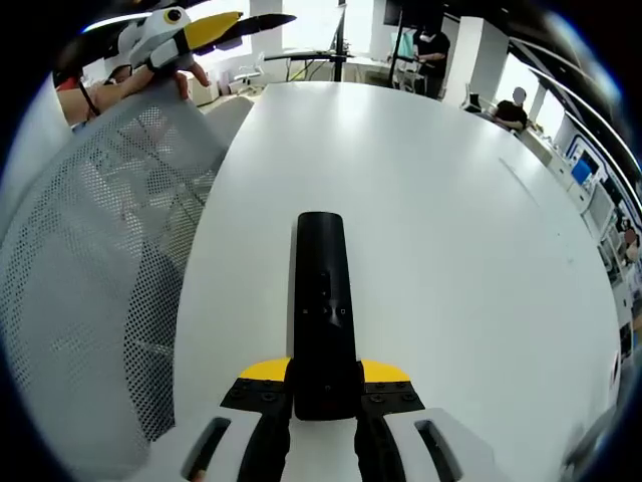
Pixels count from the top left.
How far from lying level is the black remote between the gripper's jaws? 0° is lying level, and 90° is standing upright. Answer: 3°
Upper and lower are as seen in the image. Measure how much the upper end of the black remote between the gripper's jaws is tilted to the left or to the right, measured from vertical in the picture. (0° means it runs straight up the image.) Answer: left by 1°
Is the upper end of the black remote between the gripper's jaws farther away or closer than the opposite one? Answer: farther away
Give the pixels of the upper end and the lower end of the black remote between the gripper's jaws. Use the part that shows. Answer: [322, 212] and [325, 419]
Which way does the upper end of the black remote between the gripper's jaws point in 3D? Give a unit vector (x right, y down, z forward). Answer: [-0.01, -0.84, 0.54]
